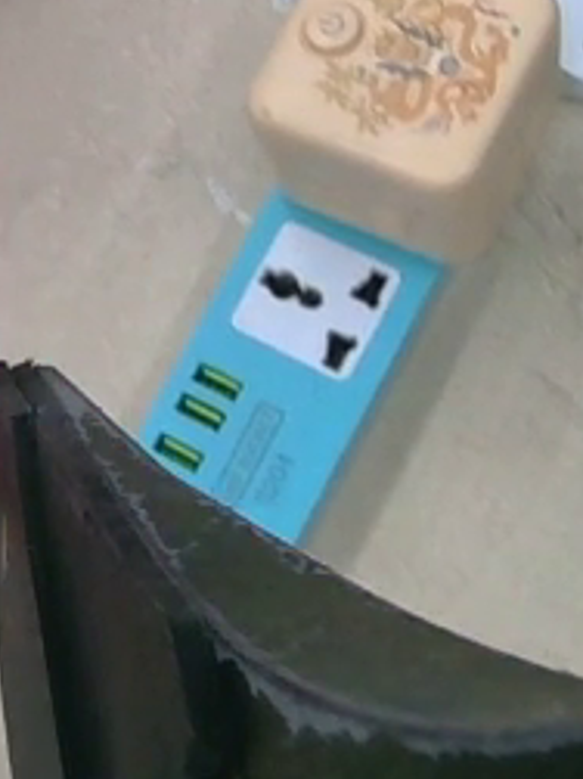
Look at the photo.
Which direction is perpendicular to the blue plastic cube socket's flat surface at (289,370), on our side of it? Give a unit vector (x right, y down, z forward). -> [-0.05, -0.19, -0.98]
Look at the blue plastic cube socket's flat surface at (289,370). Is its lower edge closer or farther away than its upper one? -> Closer.
